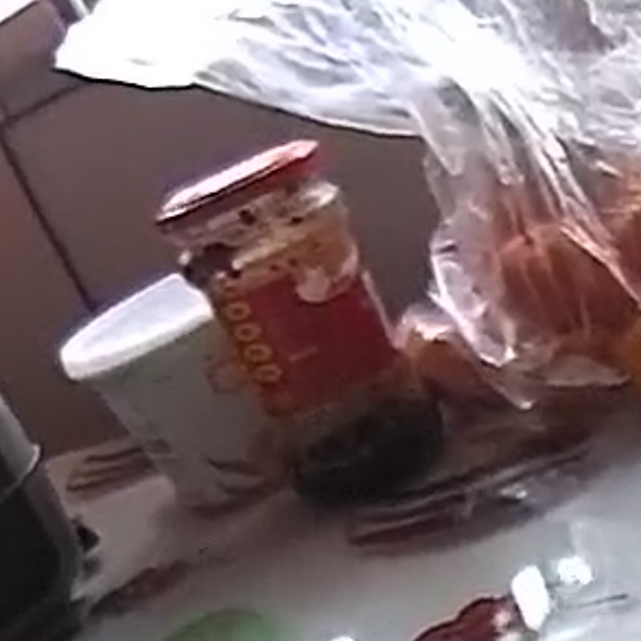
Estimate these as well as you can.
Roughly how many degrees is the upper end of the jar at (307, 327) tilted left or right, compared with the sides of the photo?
left by 26°
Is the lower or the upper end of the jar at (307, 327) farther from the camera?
the lower end
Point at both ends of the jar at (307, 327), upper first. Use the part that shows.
(226, 165) and (388, 490)
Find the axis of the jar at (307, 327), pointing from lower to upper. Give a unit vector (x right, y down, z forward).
[-0.42, -0.87, -0.25]
